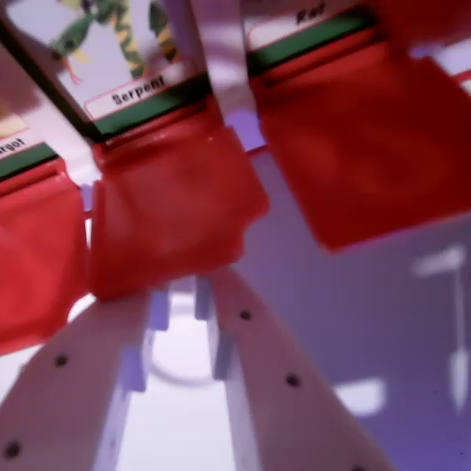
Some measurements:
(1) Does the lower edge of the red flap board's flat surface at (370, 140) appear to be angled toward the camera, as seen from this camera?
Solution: yes
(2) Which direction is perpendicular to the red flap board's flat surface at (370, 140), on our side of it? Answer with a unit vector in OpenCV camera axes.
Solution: (-0.12, -0.44, -0.89)
